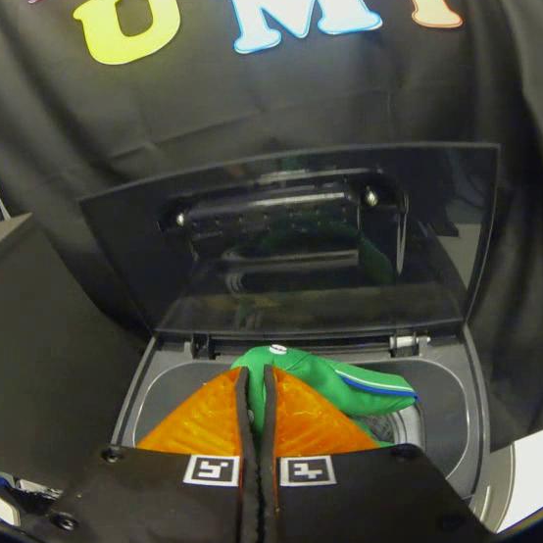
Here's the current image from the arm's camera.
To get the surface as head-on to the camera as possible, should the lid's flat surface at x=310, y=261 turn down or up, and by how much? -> turn it 32 deg up
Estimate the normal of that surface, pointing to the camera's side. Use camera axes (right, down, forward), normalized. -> [-0.14, 0.56, -0.82]
